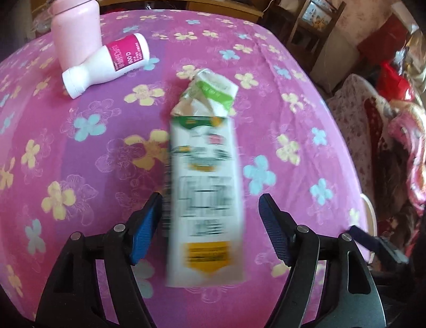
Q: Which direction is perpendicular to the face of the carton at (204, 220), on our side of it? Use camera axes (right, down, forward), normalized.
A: x=0.18, y=-0.34, z=-0.92
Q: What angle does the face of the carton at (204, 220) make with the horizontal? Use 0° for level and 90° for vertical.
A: 5°
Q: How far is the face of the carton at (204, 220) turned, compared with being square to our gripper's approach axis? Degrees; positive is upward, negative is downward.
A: 38
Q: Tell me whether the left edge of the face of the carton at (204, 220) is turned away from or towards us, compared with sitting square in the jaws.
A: Towards
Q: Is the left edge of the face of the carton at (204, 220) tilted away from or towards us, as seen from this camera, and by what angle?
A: 8° towards
